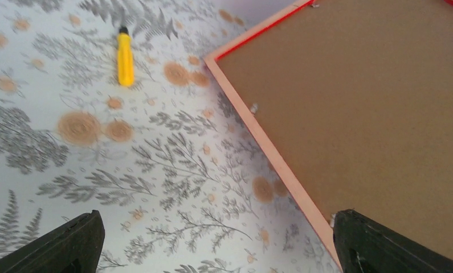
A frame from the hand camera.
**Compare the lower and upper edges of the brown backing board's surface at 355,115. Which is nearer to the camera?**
Lower

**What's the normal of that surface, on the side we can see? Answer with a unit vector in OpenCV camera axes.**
[-0.26, -0.37, -0.89]

